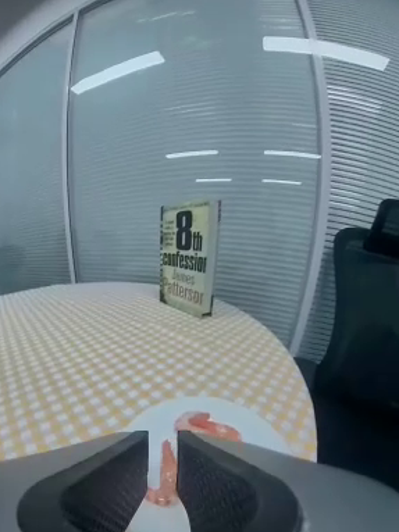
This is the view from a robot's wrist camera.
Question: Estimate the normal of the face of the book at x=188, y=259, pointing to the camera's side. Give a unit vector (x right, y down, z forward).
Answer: [-0.71, 0.04, -0.70]

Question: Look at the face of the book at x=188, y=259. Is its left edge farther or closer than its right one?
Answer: Farther.

